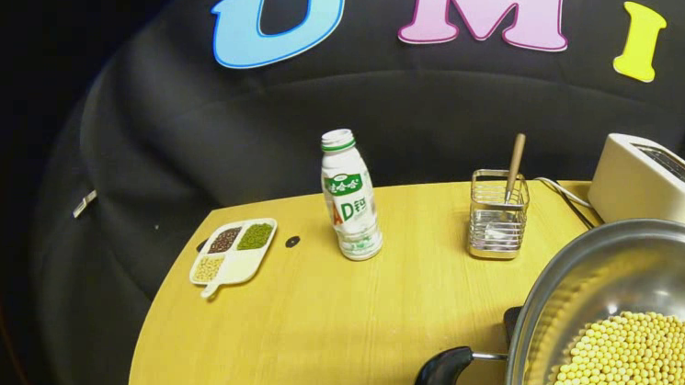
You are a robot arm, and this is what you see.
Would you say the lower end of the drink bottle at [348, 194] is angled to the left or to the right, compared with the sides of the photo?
right
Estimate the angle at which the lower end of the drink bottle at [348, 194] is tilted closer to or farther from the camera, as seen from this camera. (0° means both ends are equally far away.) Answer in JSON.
{"direction": "farther", "degrees": 24}
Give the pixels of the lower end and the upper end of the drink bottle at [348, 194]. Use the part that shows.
[367, 259] and [334, 129]
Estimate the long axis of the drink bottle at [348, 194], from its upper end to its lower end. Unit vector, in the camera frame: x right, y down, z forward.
(0.23, 0.90, 0.36)
